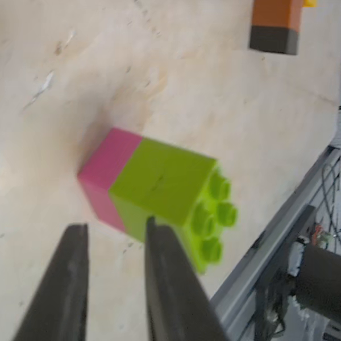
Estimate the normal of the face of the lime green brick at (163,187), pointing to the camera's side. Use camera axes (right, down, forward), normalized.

[-0.23, -0.60, -0.76]

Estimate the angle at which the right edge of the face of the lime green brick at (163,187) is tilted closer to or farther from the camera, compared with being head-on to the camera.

closer by 17°

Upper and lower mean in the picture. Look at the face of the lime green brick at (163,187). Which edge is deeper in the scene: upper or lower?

upper

